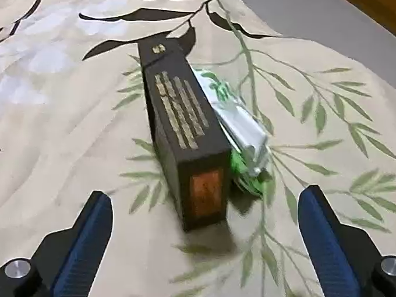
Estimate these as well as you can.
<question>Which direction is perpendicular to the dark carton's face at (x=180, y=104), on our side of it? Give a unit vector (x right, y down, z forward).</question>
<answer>x=-0.03, y=-0.65, z=-0.76</answer>
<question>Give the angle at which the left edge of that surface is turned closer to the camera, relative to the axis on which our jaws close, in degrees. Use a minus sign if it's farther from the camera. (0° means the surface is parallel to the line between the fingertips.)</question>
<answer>-2</answer>
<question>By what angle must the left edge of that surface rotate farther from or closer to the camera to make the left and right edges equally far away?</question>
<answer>turn it 5° closer to the camera</answer>
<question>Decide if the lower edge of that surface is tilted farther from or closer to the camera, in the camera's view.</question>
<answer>closer</answer>
